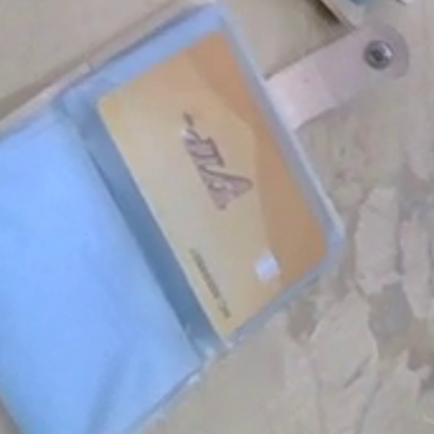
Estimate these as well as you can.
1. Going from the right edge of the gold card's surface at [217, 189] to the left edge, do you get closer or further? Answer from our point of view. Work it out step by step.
Normal (right, down, forward): [0.57, -0.06, -0.82]
Result: closer
